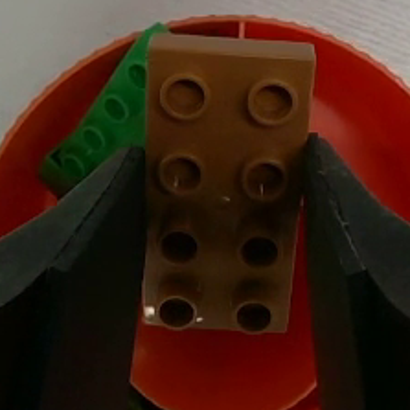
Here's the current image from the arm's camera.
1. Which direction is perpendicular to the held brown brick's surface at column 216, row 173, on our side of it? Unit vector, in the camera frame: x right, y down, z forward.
(-0.07, 0.45, -0.89)
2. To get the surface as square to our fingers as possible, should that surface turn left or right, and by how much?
0°
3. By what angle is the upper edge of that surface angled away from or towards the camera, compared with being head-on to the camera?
25° towards the camera
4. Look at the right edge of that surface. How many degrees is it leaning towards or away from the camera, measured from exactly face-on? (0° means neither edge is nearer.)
3° towards the camera
